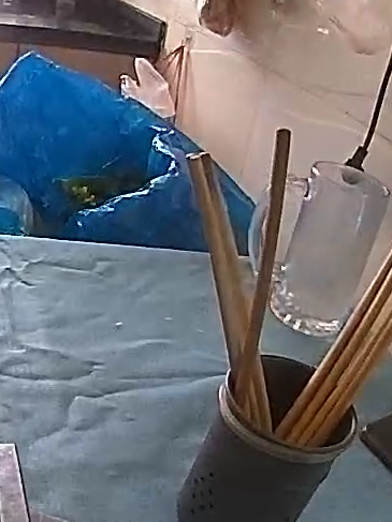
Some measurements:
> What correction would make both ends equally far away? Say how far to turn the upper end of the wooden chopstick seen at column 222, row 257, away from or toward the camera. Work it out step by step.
Ends: upper column 200, row 151; lower column 240, row 364
Axis, lower to upper (right, down, forward): x=-0.19, y=-0.95, z=-0.24
Result: turn it away from the camera by 14 degrees
